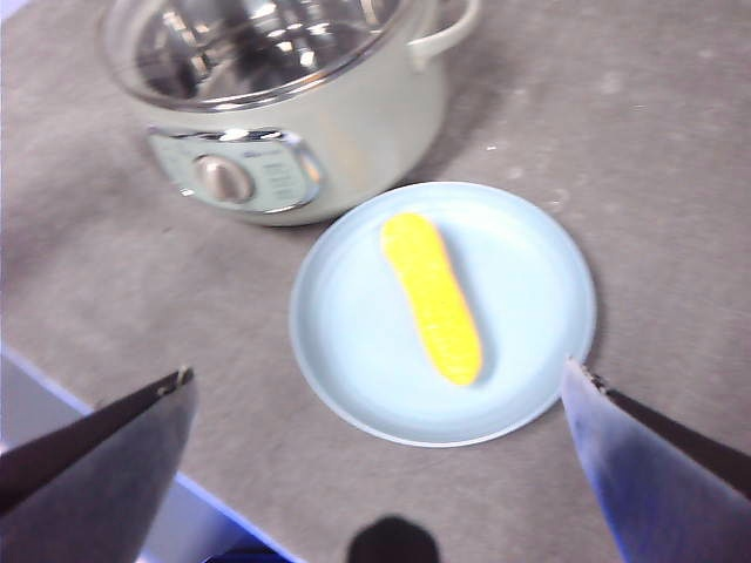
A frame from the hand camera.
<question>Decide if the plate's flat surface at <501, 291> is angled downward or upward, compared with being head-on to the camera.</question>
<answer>Upward</answer>
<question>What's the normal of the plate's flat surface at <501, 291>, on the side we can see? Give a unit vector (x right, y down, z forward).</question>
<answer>(-0.19, -0.52, -0.83)</answer>
